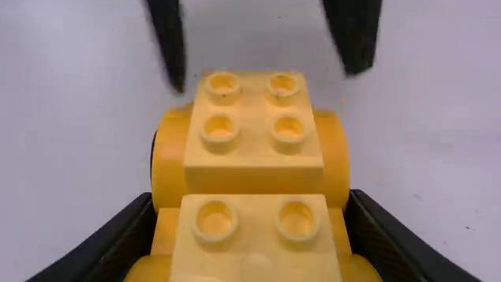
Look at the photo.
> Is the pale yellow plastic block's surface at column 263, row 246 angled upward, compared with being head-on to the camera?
yes
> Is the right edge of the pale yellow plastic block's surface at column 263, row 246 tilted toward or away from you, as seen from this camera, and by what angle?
4 deg away
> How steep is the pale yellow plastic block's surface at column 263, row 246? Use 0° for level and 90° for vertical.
1 deg
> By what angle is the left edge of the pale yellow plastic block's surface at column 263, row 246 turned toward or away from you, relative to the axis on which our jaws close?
3 deg toward
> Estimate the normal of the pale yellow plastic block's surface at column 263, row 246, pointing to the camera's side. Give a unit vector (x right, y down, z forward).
(0.02, -0.59, -0.80)
